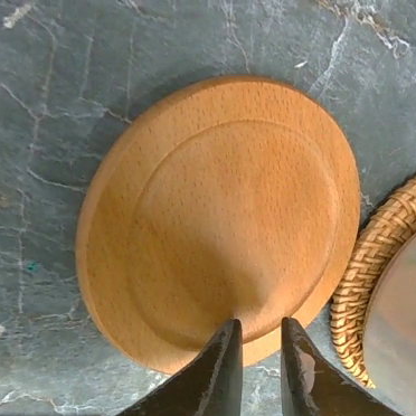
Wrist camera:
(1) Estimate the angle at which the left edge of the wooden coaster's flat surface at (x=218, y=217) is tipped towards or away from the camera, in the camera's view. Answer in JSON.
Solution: {"direction": "towards", "degrees": 27}
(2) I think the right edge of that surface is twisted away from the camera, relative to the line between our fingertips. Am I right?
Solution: yes
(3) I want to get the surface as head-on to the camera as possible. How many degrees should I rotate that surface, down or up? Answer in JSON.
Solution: {"turn": "up", "degrees": 19}
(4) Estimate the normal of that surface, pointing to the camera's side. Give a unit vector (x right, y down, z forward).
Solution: x=0.42, y=0.28, z=-0.86
